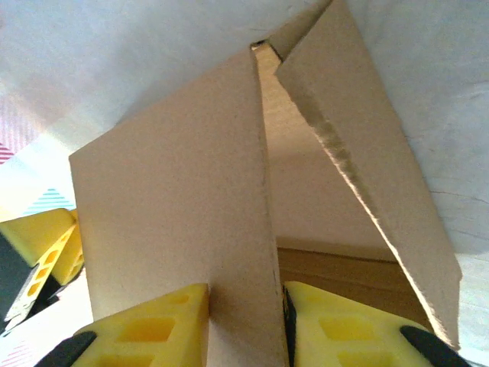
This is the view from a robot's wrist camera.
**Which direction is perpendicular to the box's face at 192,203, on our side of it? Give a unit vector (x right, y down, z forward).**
x=-0.74, y=0.09, z=-0.67

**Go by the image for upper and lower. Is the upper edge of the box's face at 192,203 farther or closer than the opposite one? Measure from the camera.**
Closer.

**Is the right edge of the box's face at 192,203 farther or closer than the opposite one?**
Closer.

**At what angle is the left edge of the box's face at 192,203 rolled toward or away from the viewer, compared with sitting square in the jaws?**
48° away from the viewer.

